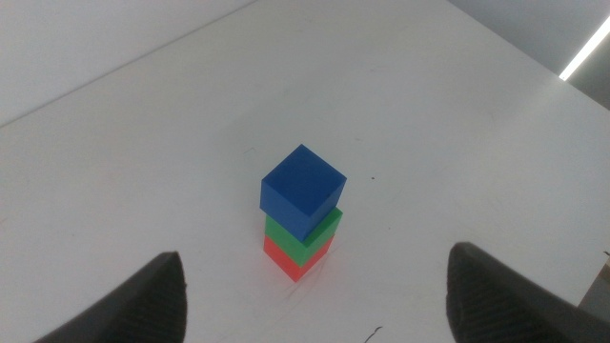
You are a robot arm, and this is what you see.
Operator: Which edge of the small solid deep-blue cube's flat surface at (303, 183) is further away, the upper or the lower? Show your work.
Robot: Normal (right, down, forward): (0.06, -0.48, -0.87)
Result: The upper edge
